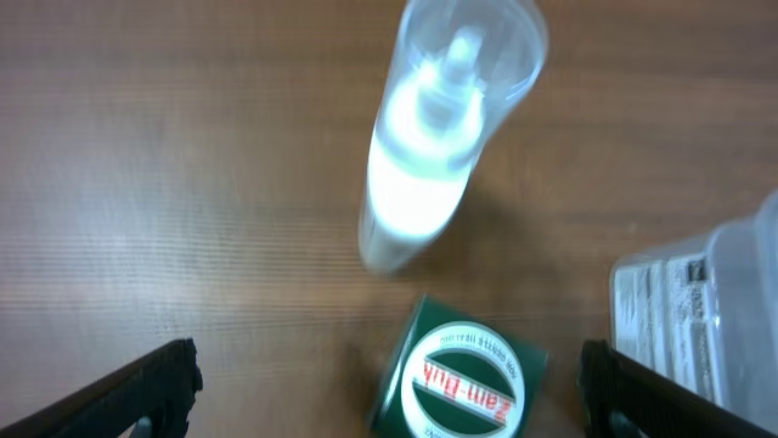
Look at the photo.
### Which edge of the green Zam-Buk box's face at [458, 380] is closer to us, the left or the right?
the left edge

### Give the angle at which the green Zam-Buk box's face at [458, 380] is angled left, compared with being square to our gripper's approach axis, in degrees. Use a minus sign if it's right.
-9

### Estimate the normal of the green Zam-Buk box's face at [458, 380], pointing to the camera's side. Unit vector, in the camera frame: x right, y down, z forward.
x=0.13, y=-0.25, z=-0.96

